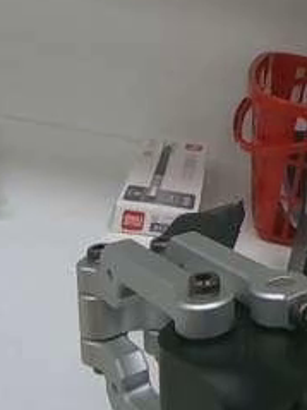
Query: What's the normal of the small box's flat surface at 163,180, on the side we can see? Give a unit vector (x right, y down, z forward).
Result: x=0.13, y=-0.89, z=-0.44
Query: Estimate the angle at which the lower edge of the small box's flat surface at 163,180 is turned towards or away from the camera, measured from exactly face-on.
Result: Towards by 66 deg.
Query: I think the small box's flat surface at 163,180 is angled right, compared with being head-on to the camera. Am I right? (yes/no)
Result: Yes.
